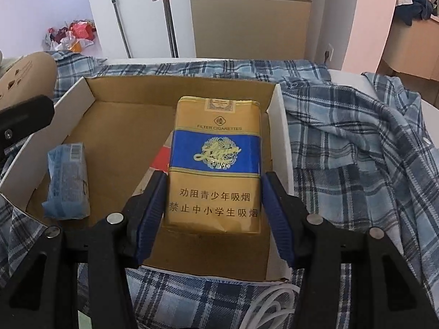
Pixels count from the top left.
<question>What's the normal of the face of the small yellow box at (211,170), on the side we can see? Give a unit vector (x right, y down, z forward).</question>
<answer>(0.04, -0.35, -0.94)</answer>
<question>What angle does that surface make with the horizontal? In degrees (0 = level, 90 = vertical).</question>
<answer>14 deg</answer>
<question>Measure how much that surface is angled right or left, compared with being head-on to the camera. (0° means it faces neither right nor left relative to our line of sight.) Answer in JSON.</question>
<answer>{"direction": "right", "degrees": 1}</answer>
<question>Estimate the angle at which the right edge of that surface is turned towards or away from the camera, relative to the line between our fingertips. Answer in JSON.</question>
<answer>{"direction": "none", "degrees": 0}</answer>
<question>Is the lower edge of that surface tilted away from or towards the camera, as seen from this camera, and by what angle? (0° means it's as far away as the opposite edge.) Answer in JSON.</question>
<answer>{"direction": "towards", "degrees": 19}</answer>
